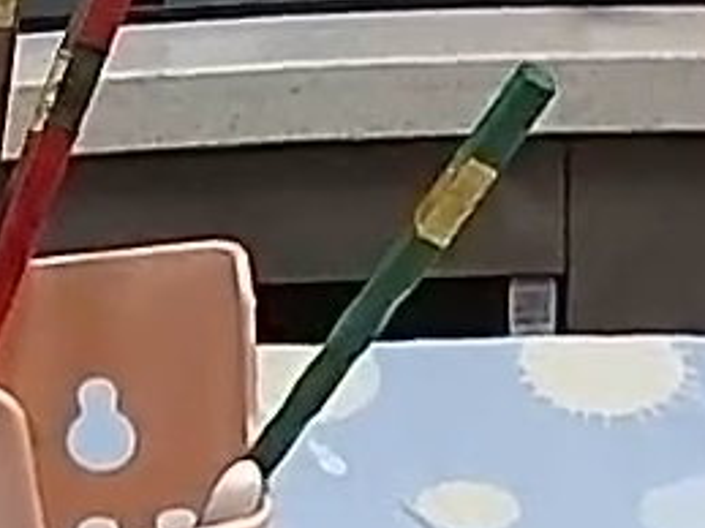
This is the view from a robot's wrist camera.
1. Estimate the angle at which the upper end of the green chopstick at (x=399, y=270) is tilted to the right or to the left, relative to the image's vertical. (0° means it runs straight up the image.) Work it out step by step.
Ends: upper (x=545, y=72); lower (x=252, y=469)
Result: to the right by 36°
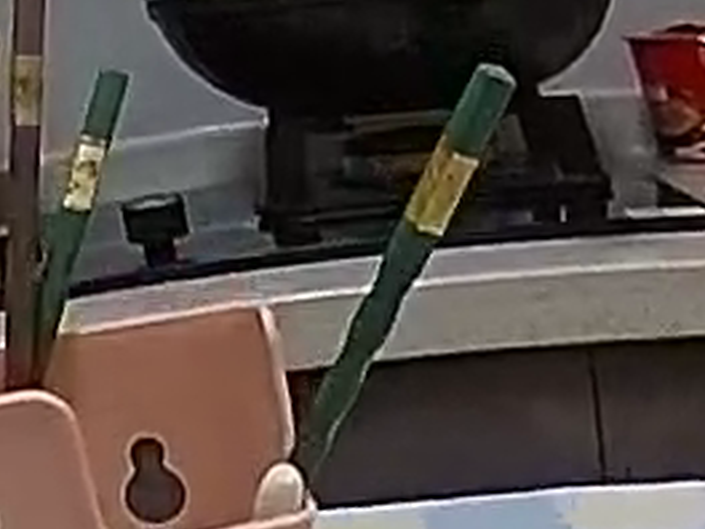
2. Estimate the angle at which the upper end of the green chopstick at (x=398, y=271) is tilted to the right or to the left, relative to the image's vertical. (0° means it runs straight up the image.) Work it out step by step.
Ends: upper (x=500, y=68); lower (x=296, y=477)
Result: to the right by 27°
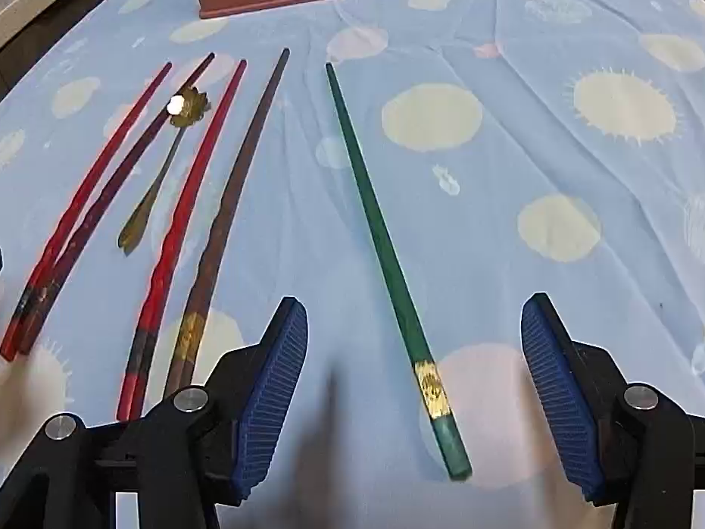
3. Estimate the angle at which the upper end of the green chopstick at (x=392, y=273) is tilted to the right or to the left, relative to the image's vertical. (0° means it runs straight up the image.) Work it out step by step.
Ends: upper (x=327, y=63); lower (x=463, y=479)
Result: to the left by 18°
